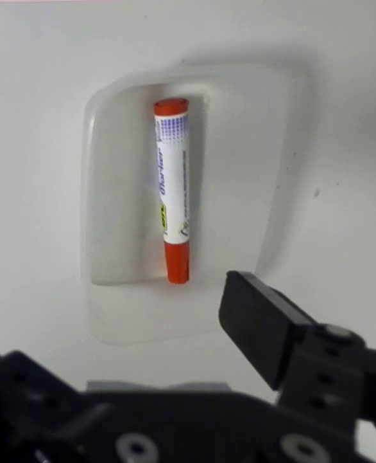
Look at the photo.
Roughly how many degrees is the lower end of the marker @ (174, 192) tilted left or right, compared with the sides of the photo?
2 degrees right
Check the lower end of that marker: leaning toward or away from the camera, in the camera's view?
away from the camera
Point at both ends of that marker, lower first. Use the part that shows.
(178, 283) and (170, 98)
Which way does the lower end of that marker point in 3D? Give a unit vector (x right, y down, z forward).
[0.02, 0.86, 0.51]
